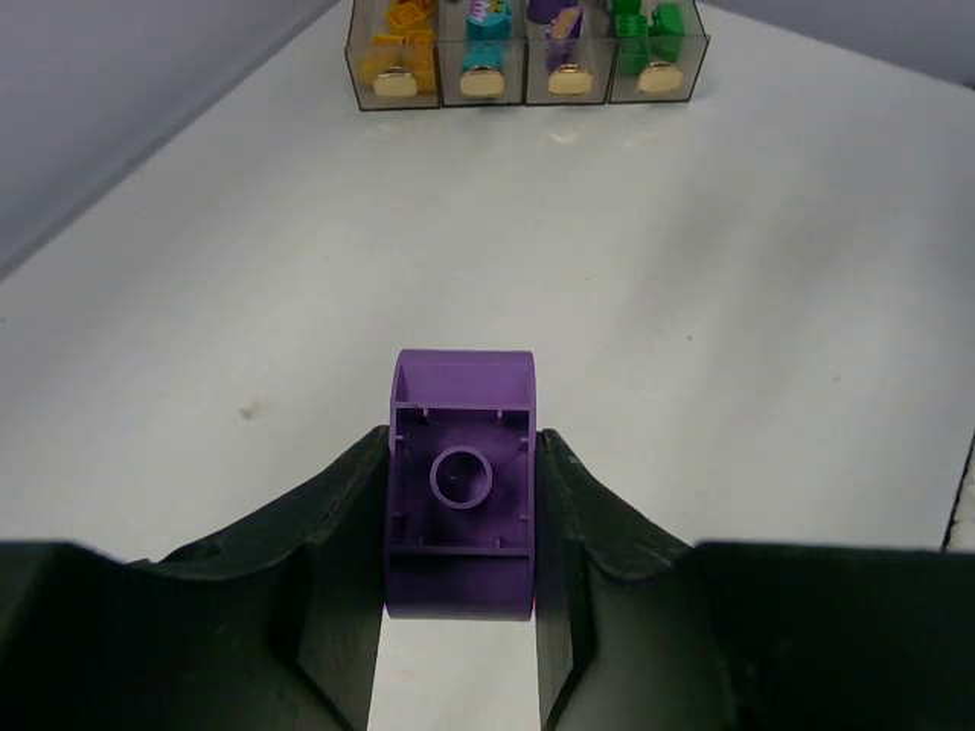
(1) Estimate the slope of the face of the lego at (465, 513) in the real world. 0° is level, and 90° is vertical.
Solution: 13°.
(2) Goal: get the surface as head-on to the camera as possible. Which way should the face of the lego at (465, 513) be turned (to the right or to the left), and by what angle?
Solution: Turn it 3° right.
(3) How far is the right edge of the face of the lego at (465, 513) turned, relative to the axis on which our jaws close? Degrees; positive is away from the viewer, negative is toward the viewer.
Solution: -1
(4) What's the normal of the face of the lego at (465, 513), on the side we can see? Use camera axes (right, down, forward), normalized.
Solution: [-0.01, -0.27, -0.96]
